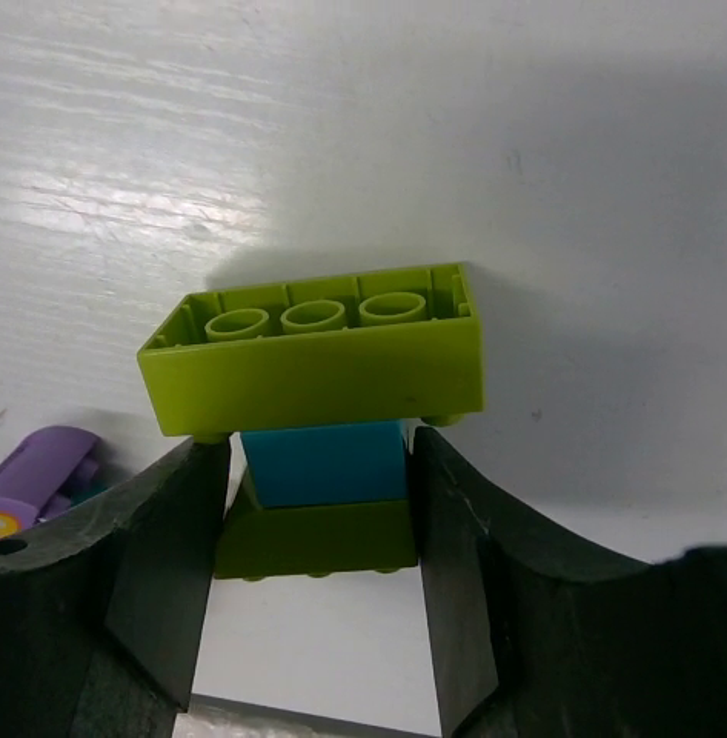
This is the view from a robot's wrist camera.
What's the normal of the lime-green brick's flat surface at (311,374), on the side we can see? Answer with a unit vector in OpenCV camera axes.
x=-0.03, y=0.45, z=-0.89
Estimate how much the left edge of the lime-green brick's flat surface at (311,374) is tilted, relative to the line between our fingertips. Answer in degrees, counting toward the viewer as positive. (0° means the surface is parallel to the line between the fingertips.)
-3
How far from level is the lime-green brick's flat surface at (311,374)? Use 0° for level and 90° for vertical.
2 degrees
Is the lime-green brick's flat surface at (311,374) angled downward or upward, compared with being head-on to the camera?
down
